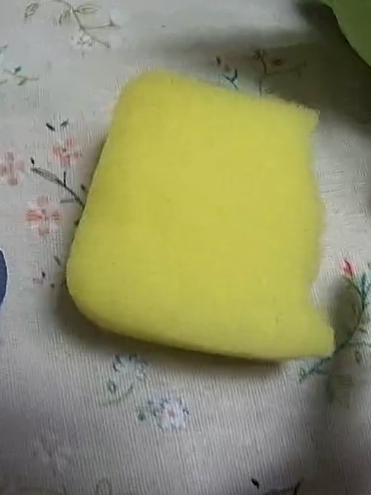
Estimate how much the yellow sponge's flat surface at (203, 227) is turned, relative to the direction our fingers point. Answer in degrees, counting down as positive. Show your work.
Normal (right, down, forward): (0.10, -0.23, -0.97)
Fingers: (0.00, -0.52, 0.85)
Result: -45
